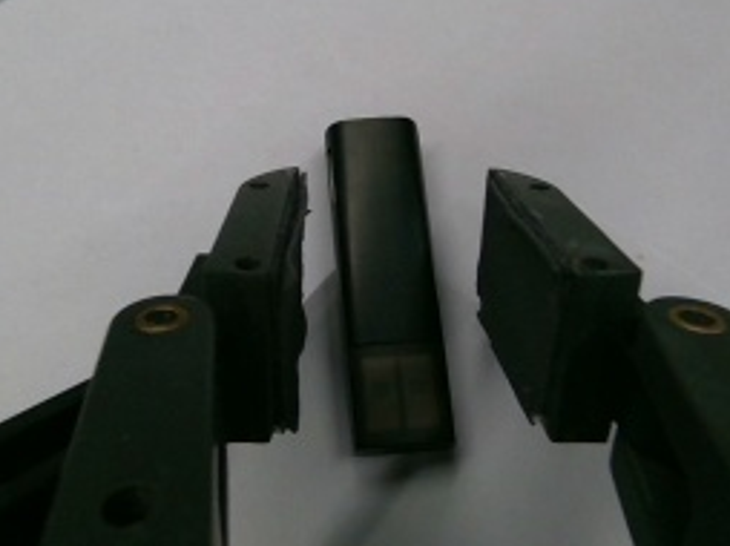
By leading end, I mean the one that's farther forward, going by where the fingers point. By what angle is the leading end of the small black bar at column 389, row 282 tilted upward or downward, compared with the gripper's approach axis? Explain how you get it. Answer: Ends: upper column 370, row 118; lower column 409, row 456
Axis, lower to upper (right, down, forward): x=-0.09, y=-0.92, z=0.38
Fingers: x=-0.02, y=-0.38, z=0.93
Result: Upward by 45 degrees.
